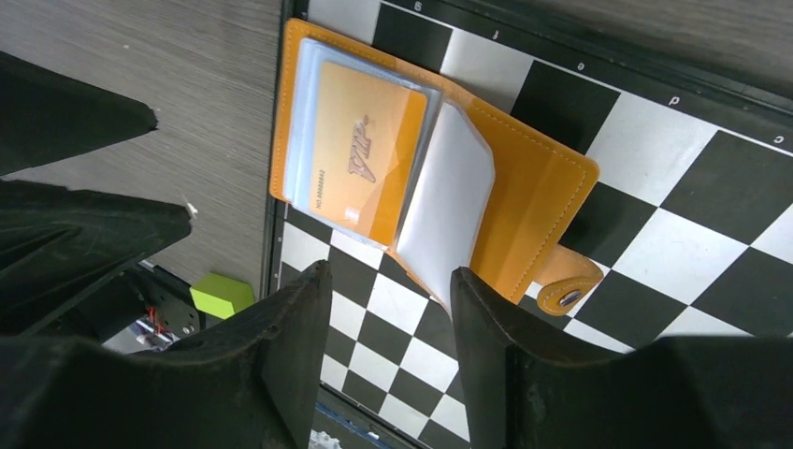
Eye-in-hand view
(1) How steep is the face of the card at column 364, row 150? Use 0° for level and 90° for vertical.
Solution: 0°
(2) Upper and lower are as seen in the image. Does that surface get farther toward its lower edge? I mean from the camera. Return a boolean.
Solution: true
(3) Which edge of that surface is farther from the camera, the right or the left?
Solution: the left edge
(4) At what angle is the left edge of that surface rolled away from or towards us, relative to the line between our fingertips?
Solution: 25° away from us
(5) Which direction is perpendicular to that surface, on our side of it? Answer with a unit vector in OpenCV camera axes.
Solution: (-0.43, 0.45, -0.78)
